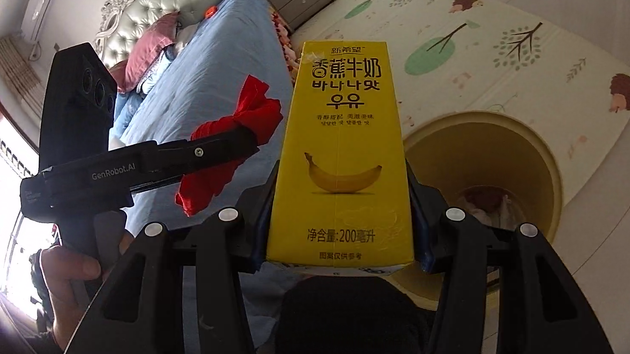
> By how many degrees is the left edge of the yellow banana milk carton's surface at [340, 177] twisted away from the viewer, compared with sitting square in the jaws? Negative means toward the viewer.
4
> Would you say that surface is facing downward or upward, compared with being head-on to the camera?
Up.
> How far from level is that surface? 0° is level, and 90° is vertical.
28 degrees.
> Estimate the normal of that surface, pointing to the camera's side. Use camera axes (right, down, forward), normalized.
(-0.15, -0.45, -0.88)
